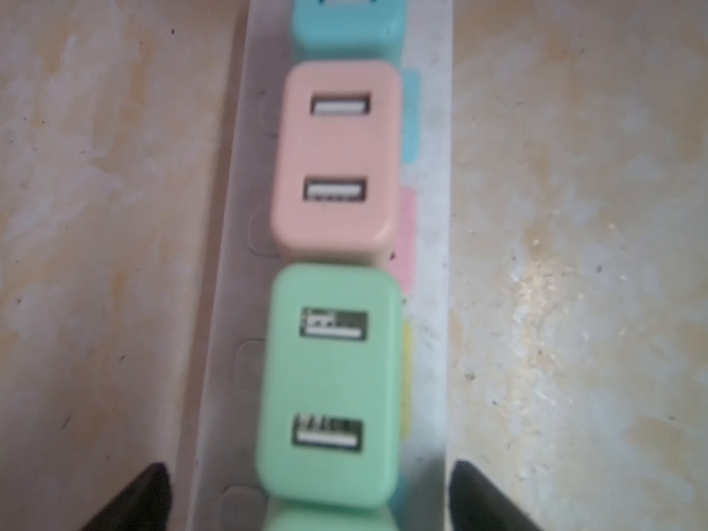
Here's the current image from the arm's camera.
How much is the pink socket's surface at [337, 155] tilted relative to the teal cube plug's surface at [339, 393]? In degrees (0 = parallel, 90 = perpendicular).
3 degrees.

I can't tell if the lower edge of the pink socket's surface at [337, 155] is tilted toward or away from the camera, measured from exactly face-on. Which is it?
Toward the camera.

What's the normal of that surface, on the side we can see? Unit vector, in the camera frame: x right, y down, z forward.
(0.04, -0.26, -0.96)

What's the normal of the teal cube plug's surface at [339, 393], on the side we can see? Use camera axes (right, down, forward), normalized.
(0.09, -0.25, -0.96)

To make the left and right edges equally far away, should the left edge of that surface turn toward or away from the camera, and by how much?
Turn it away from the camera by 3 degrees.

